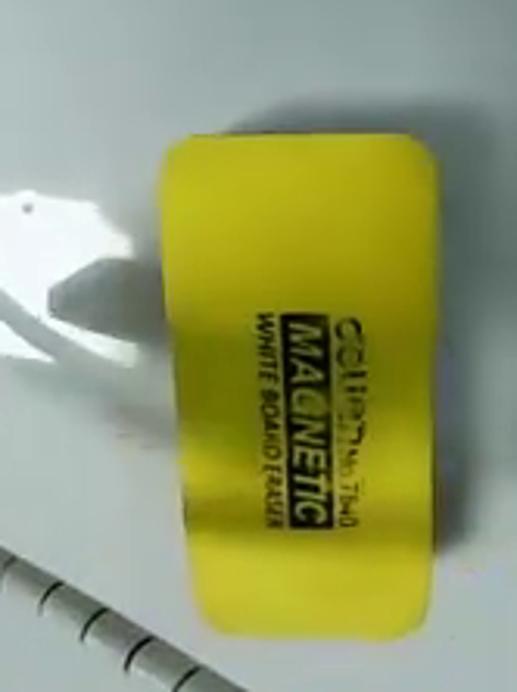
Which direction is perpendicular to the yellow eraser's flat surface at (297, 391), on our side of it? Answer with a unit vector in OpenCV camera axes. [-0.12, 0.28, -0.95]
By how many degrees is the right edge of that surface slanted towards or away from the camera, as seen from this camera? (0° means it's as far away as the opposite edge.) Towards by 4°.
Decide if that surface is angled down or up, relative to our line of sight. Down.
